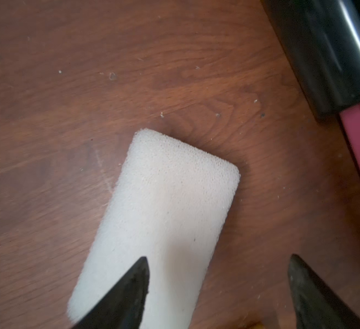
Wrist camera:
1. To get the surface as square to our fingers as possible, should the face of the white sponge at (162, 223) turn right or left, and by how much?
turn it 7 degrees left
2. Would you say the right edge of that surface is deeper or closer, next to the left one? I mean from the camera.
closer
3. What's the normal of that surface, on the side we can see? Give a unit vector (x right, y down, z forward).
(-0.11, -0.07, -0.99)
